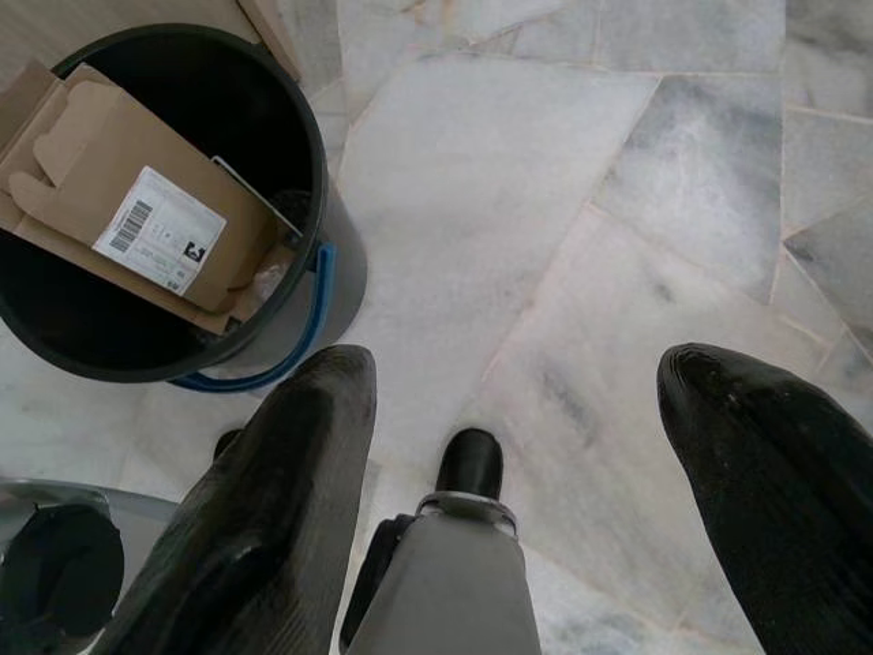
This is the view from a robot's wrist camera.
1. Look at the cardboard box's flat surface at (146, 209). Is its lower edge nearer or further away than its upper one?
Further away
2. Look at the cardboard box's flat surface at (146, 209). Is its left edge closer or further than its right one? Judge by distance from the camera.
Closer
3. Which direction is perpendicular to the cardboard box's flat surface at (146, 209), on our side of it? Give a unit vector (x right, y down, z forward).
x=0.80, y=0.29, z=-0.52
